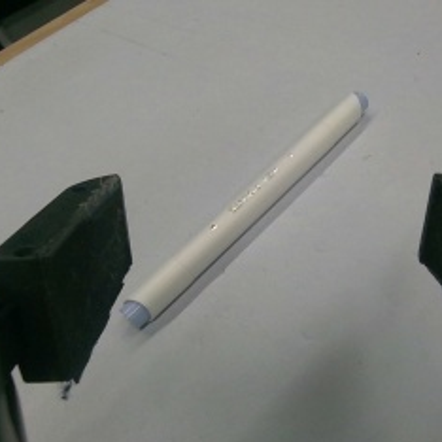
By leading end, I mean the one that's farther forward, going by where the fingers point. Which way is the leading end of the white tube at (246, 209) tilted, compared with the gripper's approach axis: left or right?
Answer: right
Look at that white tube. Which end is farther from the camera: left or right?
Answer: the right end
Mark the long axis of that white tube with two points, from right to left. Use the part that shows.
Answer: (365, 97) and (129, 320)
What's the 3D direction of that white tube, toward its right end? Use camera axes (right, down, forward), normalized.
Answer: (0.70, -0.65, 0.29)
